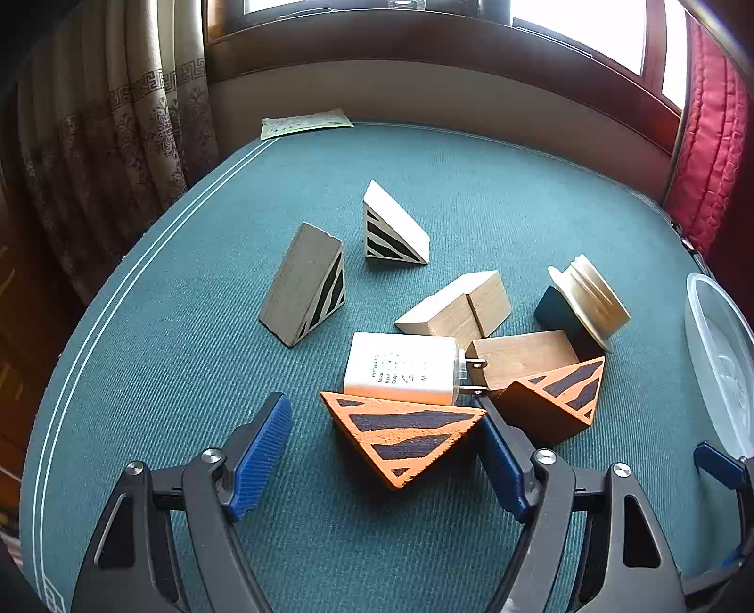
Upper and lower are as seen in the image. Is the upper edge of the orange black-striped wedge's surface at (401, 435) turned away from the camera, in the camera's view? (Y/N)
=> Y
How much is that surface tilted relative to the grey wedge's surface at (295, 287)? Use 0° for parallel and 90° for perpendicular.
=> 68 deg
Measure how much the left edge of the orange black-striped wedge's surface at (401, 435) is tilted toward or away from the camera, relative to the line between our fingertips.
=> Toward by 2 deg
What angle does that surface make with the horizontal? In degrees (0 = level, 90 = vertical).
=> 27 deg
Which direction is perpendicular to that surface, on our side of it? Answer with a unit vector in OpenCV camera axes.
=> x=0.05, y=-0.92, z=-0.39
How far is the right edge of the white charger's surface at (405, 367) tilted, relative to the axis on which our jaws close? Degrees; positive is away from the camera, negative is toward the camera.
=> -1
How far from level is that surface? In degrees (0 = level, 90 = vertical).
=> 2 deg
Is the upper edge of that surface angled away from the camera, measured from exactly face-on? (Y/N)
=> Y
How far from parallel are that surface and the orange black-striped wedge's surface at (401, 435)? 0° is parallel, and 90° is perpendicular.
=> 28 deg
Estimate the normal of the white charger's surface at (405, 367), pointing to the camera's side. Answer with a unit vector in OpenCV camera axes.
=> x=-0.01, y=-0.63, z=-0.77
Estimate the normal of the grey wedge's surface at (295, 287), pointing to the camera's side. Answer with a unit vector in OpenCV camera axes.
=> x=-0.41, y=-0.04, z=-0.91
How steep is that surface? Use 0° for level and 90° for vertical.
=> 44 deg
